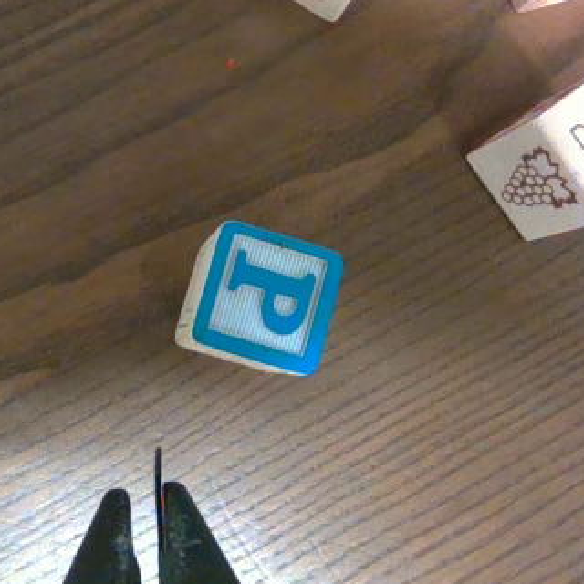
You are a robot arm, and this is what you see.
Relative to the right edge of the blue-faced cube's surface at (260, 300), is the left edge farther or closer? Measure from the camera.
Closer
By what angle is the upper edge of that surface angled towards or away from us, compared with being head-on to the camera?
Away by 5 deg
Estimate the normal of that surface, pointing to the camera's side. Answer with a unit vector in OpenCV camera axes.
[0.30, -0.10, -0.95]
